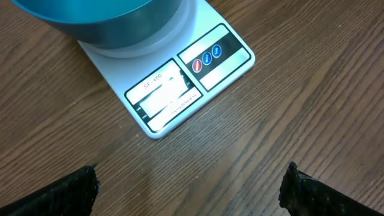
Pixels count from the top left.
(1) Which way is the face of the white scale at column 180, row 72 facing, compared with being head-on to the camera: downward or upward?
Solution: up
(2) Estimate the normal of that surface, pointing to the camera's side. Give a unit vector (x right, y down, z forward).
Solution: x=0.03, y=-0.18, z=-0.98
